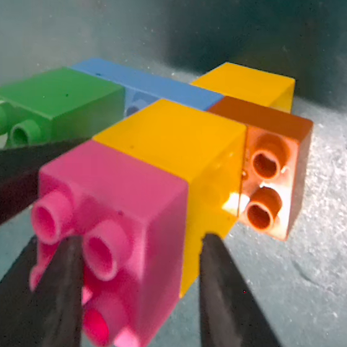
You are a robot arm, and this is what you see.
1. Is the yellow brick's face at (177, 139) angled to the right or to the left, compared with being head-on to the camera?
right
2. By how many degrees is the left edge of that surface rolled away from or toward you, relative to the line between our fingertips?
toward by 3°
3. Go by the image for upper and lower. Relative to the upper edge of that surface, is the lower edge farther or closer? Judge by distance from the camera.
closer
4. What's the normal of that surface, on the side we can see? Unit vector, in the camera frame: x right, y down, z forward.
[0.10, -0.84, -0.54]
